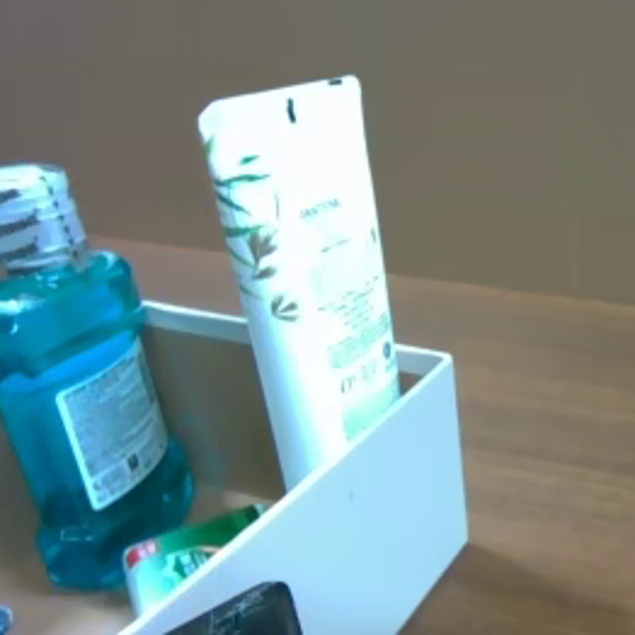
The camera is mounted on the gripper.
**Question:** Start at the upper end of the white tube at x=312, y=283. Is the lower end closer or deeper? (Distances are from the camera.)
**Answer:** deeper

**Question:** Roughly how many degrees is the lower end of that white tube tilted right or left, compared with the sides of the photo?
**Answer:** right by 11°

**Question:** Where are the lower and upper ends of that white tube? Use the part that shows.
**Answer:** x=348, y=475 and x=274, y=78

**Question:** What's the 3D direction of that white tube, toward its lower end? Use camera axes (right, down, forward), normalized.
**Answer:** (0.16, 0.93, 0.32)

